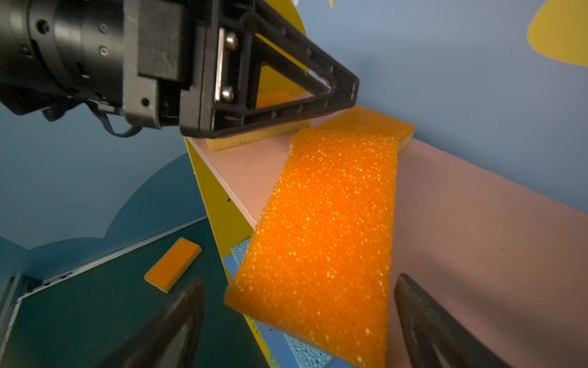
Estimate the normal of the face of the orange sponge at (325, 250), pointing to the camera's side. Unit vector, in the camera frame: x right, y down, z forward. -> x=-0.04, y=-0.67, z=-0.75
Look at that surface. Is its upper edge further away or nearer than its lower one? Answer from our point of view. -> Further away.
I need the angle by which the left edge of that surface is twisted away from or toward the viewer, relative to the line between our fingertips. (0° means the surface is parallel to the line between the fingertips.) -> Away from the viewer by 2°.
